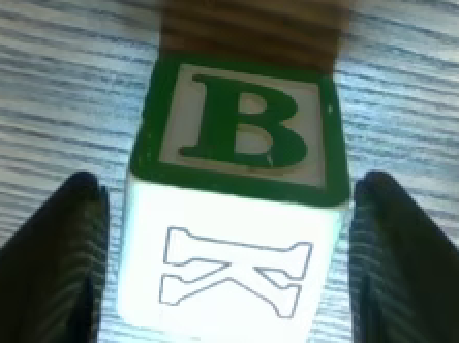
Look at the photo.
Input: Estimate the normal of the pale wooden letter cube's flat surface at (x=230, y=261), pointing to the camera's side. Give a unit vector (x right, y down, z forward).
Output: (-0.04, 0.60, -0.80)
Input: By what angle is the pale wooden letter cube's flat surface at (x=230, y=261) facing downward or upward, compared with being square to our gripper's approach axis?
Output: 6 deg upward
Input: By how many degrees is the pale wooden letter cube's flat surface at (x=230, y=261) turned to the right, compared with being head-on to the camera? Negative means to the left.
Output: -3
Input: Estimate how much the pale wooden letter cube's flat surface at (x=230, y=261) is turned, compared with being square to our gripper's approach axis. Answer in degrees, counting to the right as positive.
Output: -3
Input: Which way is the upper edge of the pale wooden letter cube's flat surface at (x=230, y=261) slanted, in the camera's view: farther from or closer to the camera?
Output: closer to the camera
